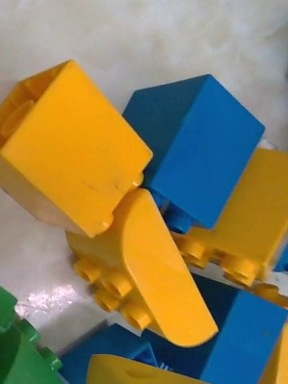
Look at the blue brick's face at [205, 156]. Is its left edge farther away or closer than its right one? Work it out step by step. Normal (right, down, forward): [0.66, 0.08, -0.74]
Result: closer
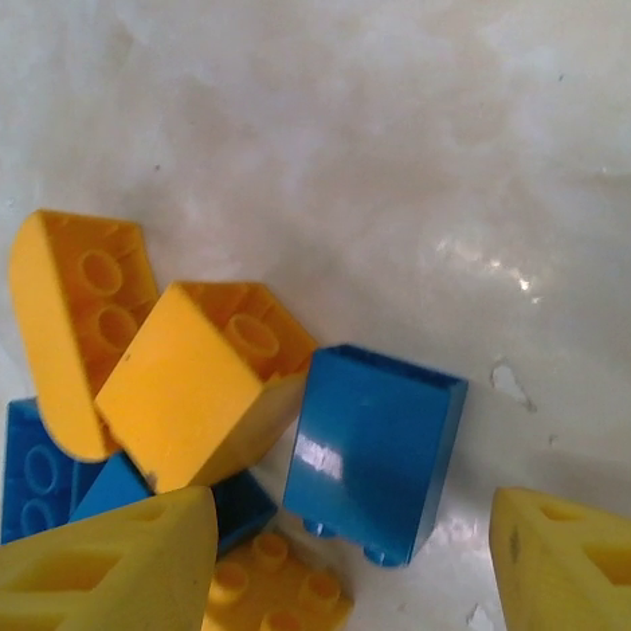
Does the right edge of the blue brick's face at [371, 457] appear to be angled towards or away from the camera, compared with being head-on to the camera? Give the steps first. Normal (right, down, forward): [-0.48, 0.04, -0.88]
Result: towards
